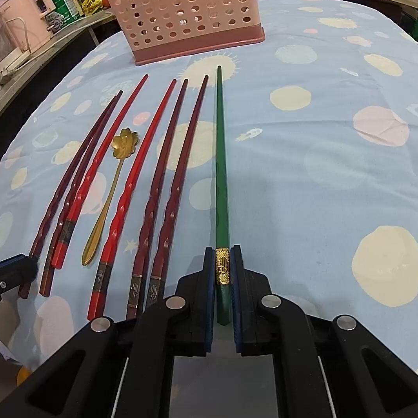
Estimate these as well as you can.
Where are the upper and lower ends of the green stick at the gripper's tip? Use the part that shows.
(219, 66) and (224, 324)
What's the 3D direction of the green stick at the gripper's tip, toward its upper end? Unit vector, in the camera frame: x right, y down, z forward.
[0.01, -0.84, 0.54]
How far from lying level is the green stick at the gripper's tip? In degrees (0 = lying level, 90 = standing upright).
3 deg
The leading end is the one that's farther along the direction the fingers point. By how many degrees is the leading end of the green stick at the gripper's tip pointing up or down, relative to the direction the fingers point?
40 deg up
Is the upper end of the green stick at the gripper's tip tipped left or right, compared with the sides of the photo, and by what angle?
1 deg left
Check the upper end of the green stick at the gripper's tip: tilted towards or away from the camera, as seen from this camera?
Away from the camera
